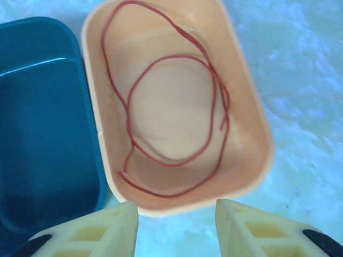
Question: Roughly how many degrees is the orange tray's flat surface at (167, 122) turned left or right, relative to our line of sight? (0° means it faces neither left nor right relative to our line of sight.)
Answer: 2 degrees left

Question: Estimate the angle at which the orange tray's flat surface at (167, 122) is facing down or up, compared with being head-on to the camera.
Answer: 13 degrees up

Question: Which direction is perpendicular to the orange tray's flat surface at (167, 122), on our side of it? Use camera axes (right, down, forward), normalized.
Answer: [-0.01, -0.20, -0.98]

